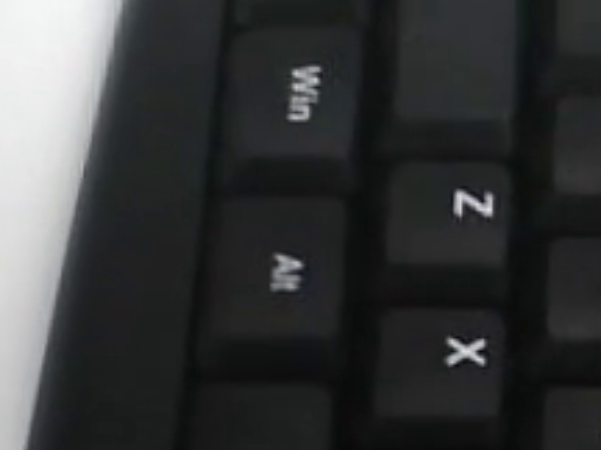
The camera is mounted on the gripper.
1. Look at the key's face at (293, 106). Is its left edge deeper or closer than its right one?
Deeper
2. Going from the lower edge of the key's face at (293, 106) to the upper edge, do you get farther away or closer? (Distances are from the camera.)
Farther away
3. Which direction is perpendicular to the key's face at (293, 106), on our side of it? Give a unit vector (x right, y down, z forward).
(-0.26, -0.53, -0.81)
